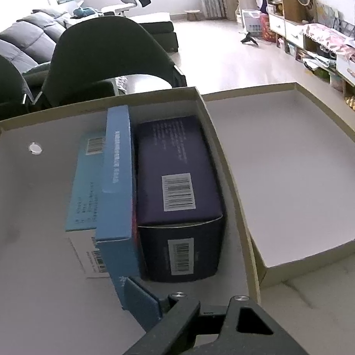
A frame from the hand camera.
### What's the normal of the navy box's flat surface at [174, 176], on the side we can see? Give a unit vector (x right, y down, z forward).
[-0.07, -0.75, -0.65]

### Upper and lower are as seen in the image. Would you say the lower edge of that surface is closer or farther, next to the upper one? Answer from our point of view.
Closer

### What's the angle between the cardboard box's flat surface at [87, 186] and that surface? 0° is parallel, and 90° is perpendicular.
3°

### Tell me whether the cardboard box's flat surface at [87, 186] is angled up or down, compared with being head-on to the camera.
Up

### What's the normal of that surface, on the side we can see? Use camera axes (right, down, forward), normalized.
[-0.02, -0.74, -0.67]

